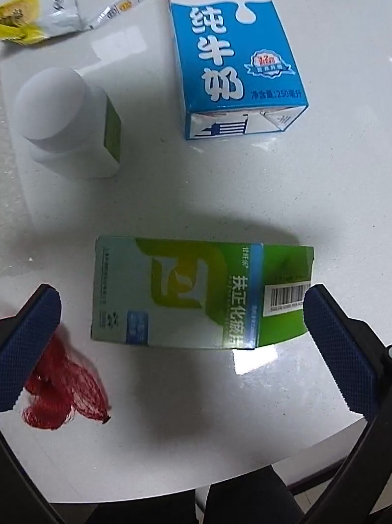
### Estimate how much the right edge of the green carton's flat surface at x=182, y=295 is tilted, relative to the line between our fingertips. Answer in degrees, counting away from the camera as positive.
0

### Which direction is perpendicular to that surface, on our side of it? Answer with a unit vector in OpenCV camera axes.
x=0.04, y=0.03, z=-1.00

